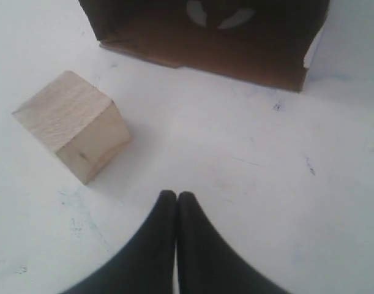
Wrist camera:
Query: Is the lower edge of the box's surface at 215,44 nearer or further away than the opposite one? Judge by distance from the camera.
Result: nearer
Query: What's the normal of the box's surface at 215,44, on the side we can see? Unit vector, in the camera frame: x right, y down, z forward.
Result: [-0.06, -0.48, -0.87]
